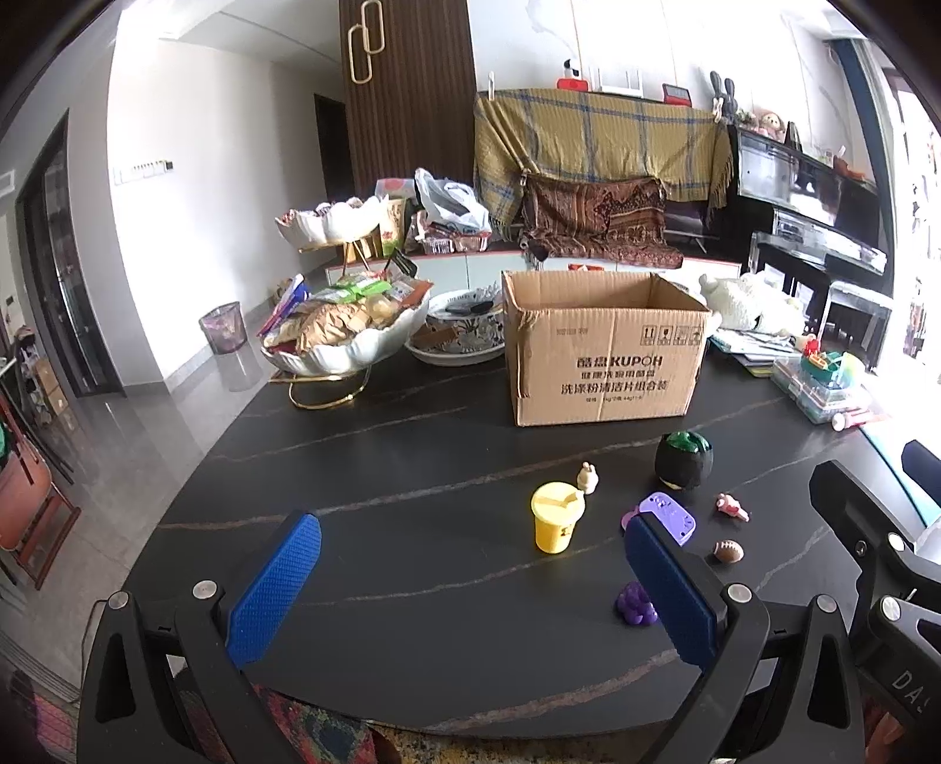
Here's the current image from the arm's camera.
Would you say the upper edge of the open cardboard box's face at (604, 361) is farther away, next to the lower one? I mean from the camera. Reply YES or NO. NO
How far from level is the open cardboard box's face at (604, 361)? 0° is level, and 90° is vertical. 88°
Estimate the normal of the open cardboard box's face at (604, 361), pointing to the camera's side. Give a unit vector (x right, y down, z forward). x=-0.01, y=0.56, z=-0.83
